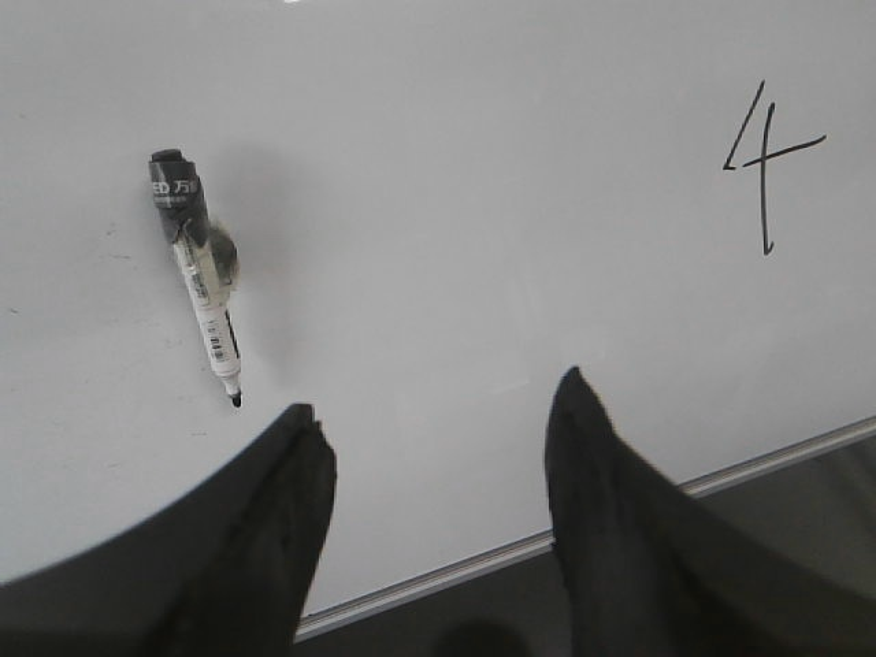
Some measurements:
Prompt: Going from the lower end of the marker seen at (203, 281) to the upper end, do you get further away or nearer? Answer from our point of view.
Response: nearer

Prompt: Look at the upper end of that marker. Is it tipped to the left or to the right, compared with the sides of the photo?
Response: left

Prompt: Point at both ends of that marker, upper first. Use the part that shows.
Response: (165, 150) and (238, 405)

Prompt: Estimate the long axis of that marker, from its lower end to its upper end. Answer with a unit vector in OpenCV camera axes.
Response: [-0.09, -0.85, -0.51]

